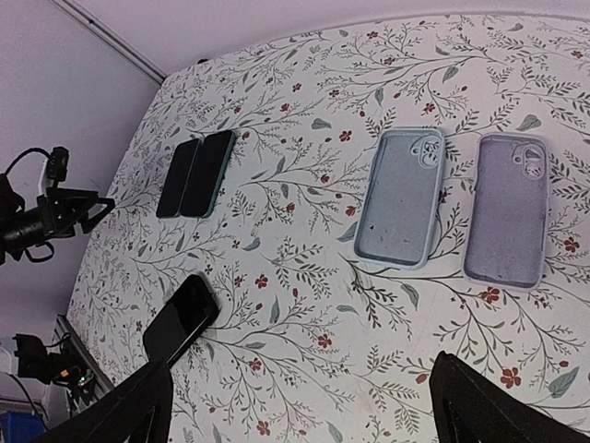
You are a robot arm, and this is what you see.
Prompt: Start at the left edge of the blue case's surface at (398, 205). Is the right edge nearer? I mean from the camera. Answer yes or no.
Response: yes

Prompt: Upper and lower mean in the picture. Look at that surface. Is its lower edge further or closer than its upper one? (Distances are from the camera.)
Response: closer

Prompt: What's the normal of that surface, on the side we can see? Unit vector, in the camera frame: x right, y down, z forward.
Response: [-0.52, -0.34, -0.78]

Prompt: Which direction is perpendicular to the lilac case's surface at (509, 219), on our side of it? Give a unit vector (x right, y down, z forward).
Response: [-0.51, -0.34, -0.79]

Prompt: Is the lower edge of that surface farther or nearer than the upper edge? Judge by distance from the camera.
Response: nearer

